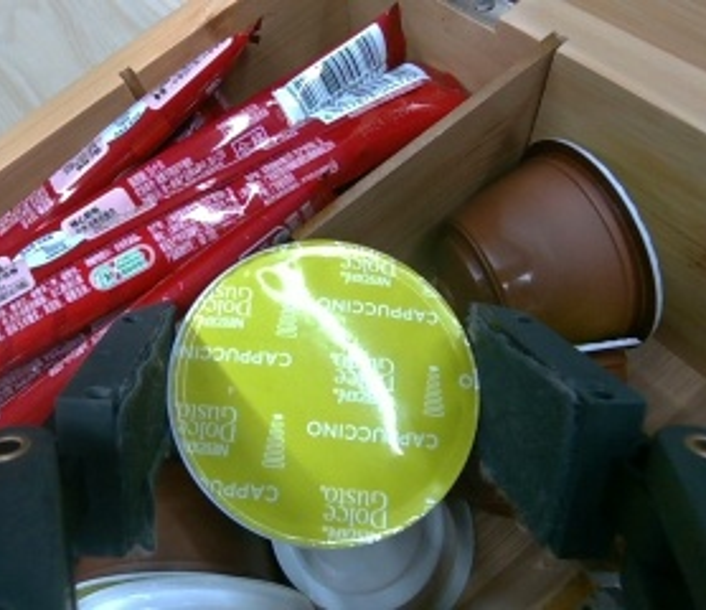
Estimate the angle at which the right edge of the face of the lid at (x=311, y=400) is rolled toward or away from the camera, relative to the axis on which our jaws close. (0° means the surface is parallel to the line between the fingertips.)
2° toward
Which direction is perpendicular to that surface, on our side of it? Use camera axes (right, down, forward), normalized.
(0.11, -0.29, -0.95)
